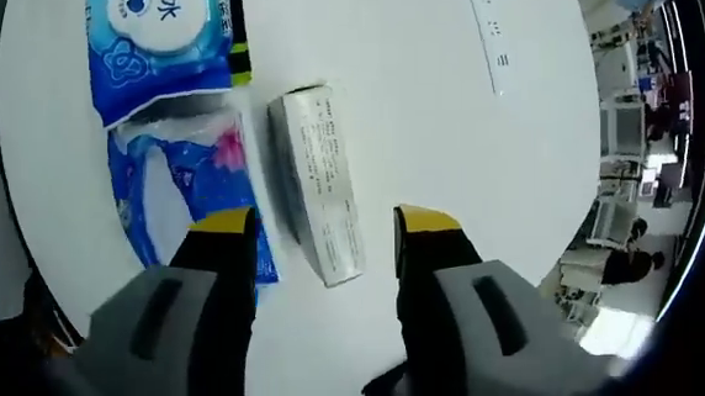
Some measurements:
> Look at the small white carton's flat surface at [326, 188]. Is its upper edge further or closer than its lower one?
closer
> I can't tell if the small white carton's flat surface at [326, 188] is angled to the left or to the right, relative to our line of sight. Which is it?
to the right
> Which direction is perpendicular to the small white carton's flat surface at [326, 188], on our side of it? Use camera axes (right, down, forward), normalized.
(0.39, 0.27, -0.88)
